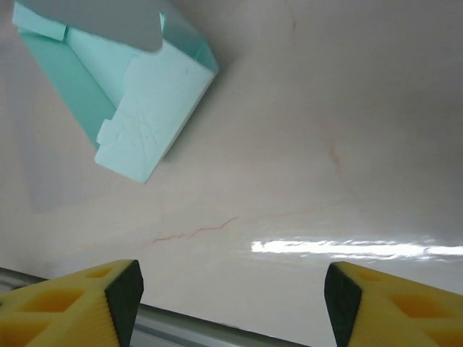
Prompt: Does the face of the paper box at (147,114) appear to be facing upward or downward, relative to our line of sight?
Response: downward

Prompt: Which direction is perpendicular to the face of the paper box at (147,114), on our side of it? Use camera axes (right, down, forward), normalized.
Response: x=0.11, y=0.60, z=-0.79

